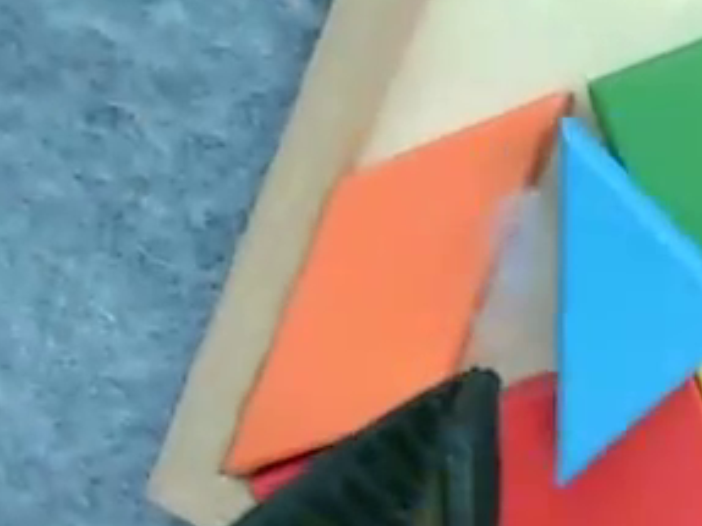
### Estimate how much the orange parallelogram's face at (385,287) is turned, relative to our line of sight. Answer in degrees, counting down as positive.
12

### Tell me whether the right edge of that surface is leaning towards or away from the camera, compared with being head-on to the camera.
Towards.

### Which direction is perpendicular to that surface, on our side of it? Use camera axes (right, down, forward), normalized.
x=-0.36, y=0.17, z=-0.92

